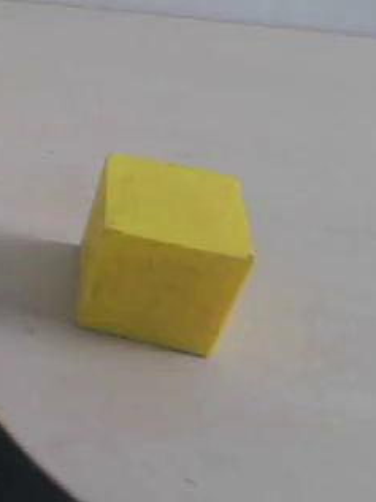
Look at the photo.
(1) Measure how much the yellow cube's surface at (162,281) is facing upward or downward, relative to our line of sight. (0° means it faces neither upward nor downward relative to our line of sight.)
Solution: 41 deg down
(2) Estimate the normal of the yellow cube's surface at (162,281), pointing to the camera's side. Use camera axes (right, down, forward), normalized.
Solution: (0.02, 0.63, -0.78)
